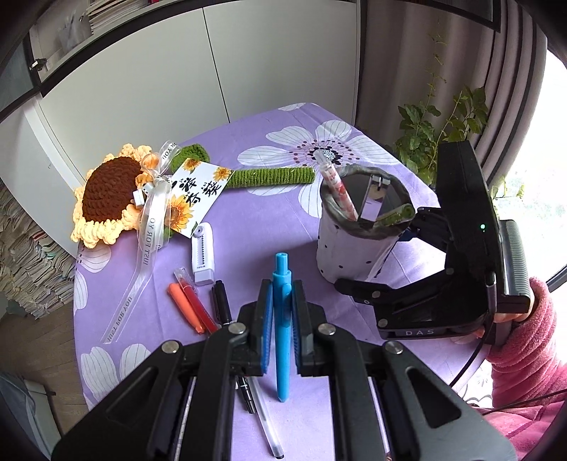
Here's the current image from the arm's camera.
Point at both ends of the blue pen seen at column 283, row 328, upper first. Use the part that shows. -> column 282, row 252 and column 283, row 402
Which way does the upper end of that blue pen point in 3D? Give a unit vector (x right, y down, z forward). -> x=0.00, y=-0.97, z=-0.25
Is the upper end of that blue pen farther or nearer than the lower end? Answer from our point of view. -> Nearer
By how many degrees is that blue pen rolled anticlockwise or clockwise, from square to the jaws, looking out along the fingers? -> 1° anticlockwise
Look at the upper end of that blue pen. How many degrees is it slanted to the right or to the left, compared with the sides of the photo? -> 0°
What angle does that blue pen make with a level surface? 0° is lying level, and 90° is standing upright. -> 49°
